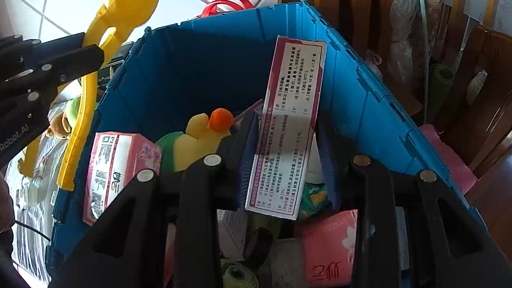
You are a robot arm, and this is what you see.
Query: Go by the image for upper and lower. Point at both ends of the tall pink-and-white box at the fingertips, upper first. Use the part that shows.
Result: column 300, row 37 and column 272, row 217
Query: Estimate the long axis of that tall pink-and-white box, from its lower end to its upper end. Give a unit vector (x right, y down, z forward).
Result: [0.16, -0.98, -0.12]
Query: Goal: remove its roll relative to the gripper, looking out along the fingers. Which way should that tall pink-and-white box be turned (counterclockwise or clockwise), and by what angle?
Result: Turn it counterclockwise by 10 deg.
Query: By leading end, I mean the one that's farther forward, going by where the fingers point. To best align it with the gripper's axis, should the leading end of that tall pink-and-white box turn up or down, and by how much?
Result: Turn it down by 60 deg.
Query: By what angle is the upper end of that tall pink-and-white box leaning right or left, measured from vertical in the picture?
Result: Right by 9 deg.
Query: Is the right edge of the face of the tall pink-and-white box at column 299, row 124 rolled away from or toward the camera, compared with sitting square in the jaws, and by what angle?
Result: Toward the camera by 4 deg.
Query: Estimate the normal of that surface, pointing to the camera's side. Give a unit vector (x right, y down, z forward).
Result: [-0.19, 0.11, -0.98]
